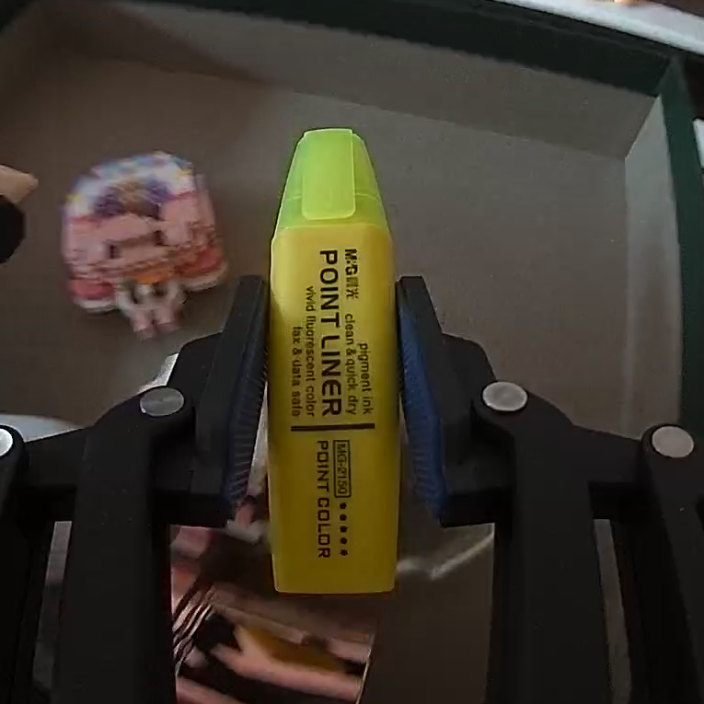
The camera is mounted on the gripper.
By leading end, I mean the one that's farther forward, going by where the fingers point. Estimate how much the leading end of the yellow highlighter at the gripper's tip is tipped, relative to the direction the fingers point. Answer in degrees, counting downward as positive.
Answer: -42
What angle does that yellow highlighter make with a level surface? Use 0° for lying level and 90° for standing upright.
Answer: 6 degrees
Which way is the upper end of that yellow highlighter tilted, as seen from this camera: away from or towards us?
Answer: away
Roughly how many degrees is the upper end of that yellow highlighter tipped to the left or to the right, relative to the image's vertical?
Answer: 0 degrees
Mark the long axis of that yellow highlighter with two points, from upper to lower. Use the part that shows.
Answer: x=332, y=129 and x=335, y=594
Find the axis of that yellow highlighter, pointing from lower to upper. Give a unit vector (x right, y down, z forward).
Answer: (-0.02, -0.97, 0.23)
